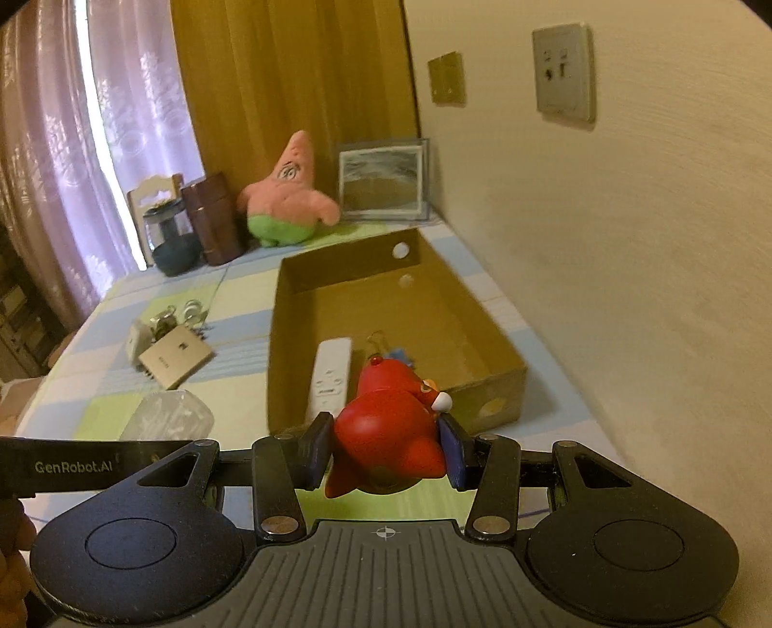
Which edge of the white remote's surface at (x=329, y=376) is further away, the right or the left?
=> Left
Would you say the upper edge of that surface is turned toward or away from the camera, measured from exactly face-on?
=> Away
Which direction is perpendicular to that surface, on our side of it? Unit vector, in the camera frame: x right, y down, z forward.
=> (-0.18, -0.78, -0.60)
